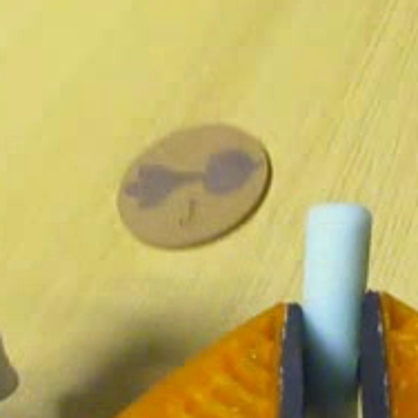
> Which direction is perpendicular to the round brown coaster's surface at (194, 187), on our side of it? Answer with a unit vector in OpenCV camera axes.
[-0.35, -0.57, -0.75]
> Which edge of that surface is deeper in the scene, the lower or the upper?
Upper.
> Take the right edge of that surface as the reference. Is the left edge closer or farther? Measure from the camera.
Farther.
